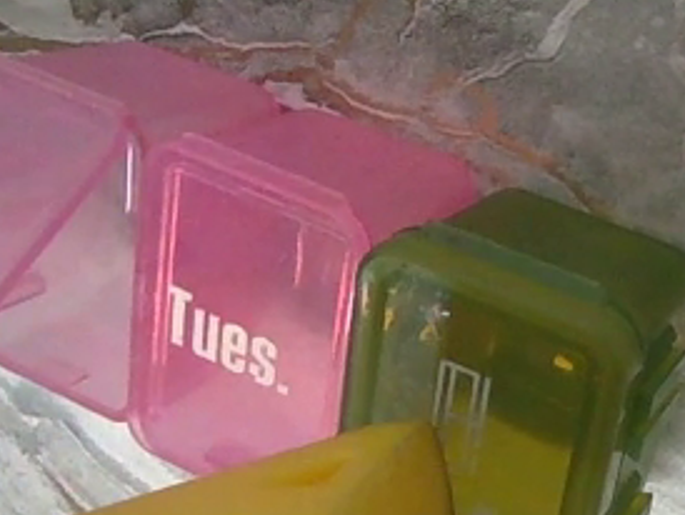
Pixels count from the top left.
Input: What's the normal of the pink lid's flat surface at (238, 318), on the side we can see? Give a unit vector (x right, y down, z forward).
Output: [-0.59, 0.33, -0.73]
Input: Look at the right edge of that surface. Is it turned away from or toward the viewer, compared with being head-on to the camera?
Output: Toward the viewer
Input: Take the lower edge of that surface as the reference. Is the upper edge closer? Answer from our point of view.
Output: Yep
